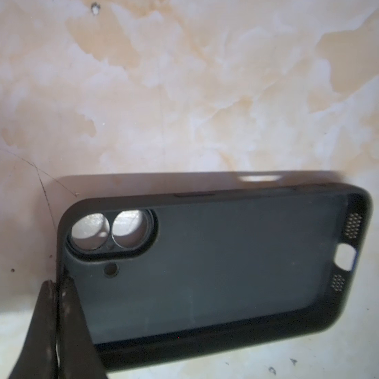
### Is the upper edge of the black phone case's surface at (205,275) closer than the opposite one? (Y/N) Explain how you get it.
Normal (right, down, forward): x=0.60, y=0.30, z=-0.74
Result: Y

